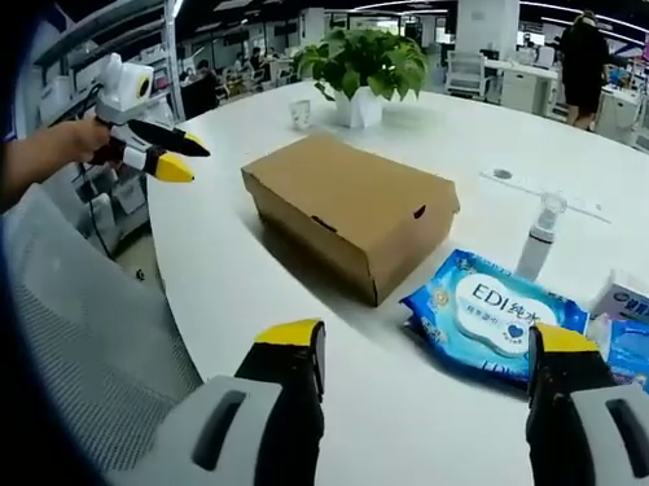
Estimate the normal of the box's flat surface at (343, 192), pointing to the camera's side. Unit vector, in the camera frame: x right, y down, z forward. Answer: (-0.19, -0.73, -0.65)
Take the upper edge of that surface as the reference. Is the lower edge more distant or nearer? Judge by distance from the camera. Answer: nearer
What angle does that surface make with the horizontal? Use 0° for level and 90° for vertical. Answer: 0°
